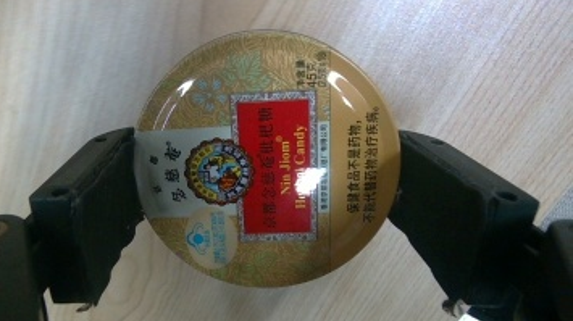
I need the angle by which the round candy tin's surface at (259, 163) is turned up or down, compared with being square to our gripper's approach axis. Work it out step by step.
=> Normal (right, down, forward): [0.08, 0.29, -0.95]
Fingers: [-0.15, -0.35, 0.92]
Result: Up by 4°.
